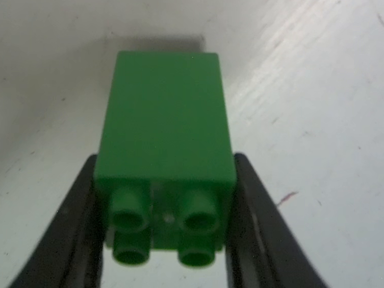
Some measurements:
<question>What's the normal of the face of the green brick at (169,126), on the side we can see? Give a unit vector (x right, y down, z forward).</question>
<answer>[0.06, -0.58, -0.81]</answer>
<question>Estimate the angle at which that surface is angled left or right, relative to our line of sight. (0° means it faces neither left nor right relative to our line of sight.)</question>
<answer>2 deg right</answer>
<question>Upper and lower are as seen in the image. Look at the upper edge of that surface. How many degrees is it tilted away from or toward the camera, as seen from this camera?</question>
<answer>38 deg away</answer>
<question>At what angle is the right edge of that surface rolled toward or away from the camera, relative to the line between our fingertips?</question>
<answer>2 deg away</answer>
